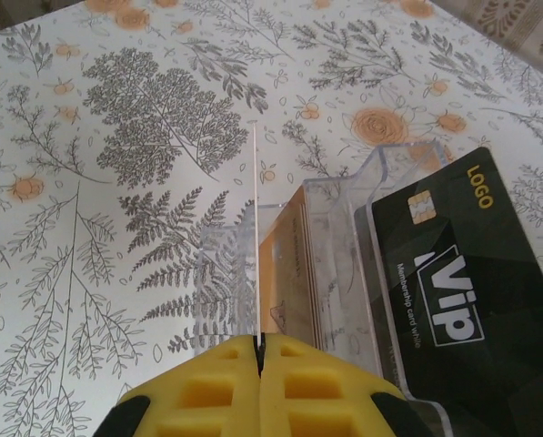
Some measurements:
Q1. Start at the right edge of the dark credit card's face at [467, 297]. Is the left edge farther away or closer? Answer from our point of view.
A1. farther away

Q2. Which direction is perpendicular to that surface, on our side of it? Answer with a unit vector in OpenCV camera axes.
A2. (-0.78, -0.26, -0.57)

